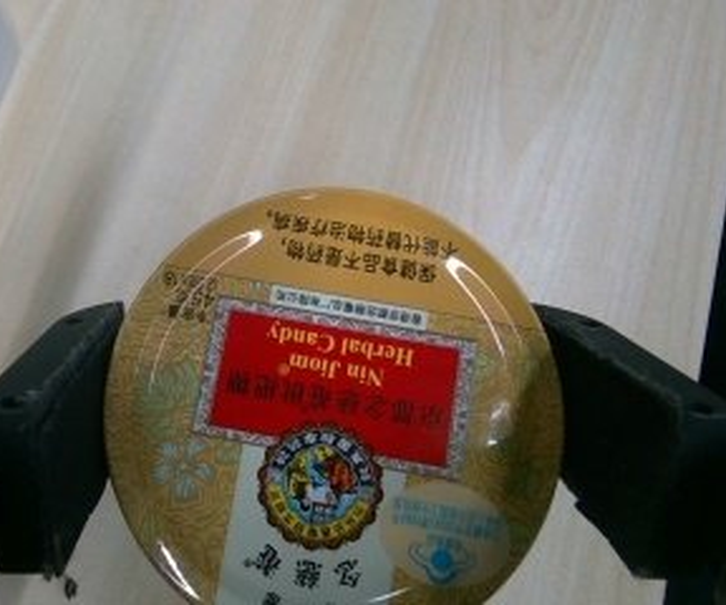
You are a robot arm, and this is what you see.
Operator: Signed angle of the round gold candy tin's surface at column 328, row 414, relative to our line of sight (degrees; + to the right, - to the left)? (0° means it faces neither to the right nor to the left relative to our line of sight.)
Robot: 6
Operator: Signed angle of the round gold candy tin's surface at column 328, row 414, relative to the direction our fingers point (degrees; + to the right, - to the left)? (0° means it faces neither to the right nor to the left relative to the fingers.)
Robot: 0
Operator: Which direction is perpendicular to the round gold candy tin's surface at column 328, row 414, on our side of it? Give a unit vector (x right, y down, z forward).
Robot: x=0.16, y=-0.12, z=-0.98
